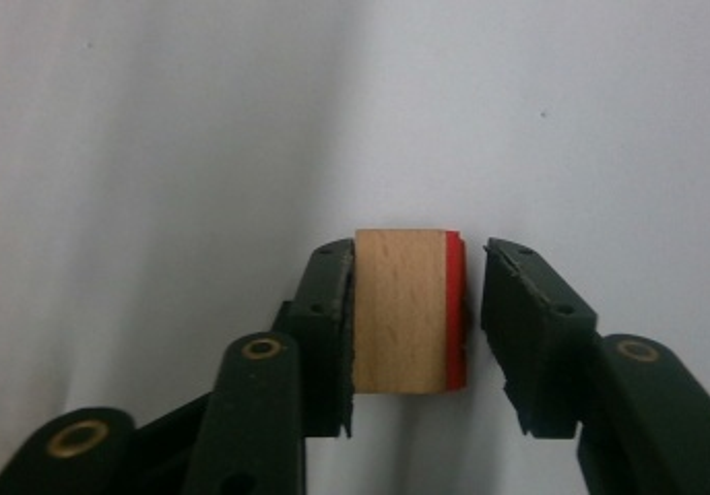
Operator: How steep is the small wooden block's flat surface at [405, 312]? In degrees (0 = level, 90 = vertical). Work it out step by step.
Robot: Normal (right, down, forward): x=-0.10, y=-0.12, z=-0.99
Up: x=-0.08, y=-0.15, z=-0.99
Result: 2°
